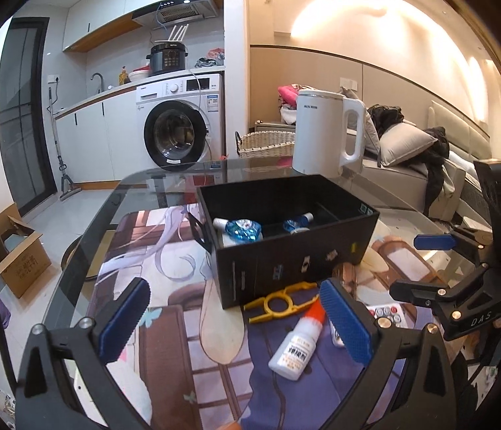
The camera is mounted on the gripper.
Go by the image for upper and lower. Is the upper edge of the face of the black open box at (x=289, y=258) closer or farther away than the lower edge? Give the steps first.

Normal (right, down, forward): (0.35, 0.46, -0.81)
Result: Closer

